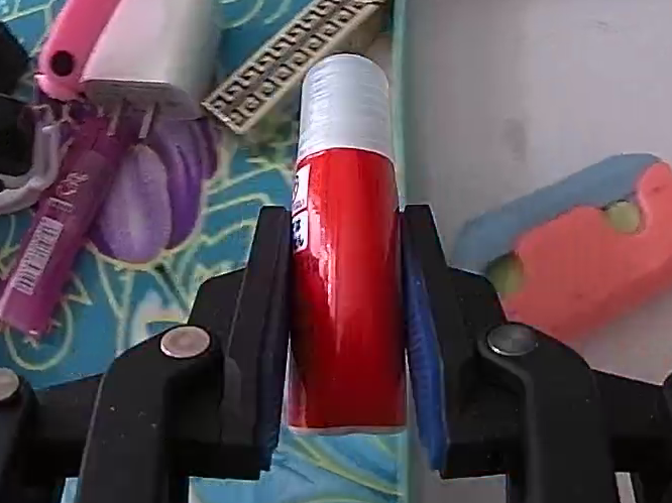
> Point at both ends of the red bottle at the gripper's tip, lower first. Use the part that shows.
(348, 431) and (345, 54)
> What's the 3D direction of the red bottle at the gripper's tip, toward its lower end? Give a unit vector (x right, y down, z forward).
[0.00, 0.92, -0.38]
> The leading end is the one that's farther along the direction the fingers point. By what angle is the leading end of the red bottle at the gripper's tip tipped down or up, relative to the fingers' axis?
36° up
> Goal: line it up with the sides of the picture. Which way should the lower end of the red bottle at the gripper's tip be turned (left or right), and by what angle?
0°
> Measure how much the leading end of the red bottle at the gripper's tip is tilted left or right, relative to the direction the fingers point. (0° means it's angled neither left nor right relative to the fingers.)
0°
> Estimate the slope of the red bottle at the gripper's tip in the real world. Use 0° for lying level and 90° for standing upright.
6°
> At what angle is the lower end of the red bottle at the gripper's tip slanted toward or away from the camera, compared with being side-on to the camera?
26° toward
